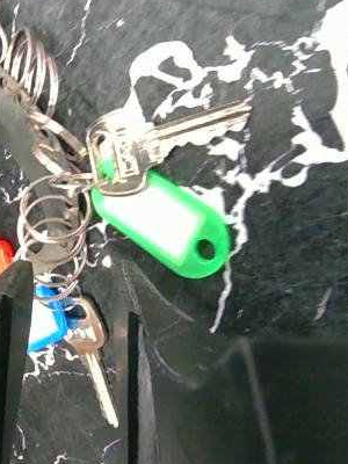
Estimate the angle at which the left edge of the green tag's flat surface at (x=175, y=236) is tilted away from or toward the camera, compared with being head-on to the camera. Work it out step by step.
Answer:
Normal (right, down, forward): [-0.24, 0.34, -0.91]
Result: 15° away from the camera
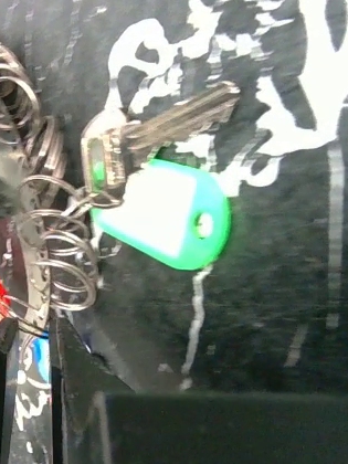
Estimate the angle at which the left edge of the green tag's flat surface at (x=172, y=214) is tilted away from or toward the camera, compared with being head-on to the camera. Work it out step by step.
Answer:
Normal (right, down, forward): [-0.73, 0.16, -0.67]
Result: 47° away from the camera
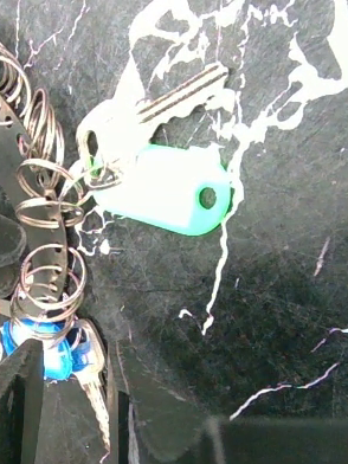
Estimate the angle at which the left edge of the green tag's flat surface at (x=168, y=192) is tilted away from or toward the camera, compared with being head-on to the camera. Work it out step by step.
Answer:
Normal (right, down, forward): [-0.55, 0.04, -0.84]
Result: 34° away from the camera
